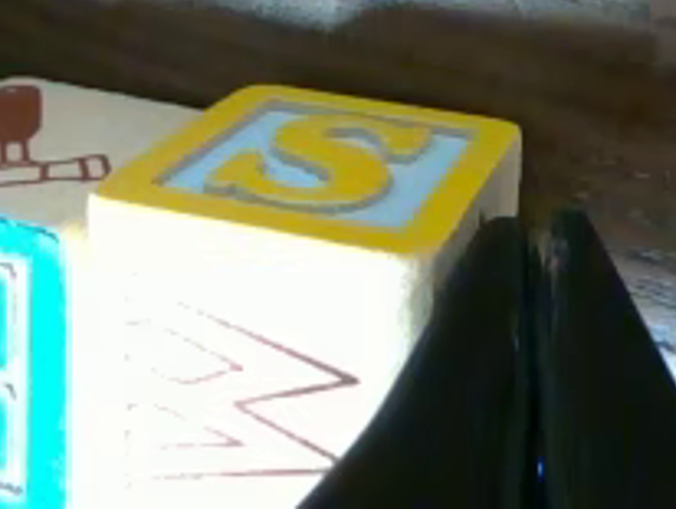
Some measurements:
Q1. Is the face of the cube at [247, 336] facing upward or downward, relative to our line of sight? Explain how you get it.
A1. Normal (right, down, forward): x=-0.36, y=0.40, z=-0.84
Result: down

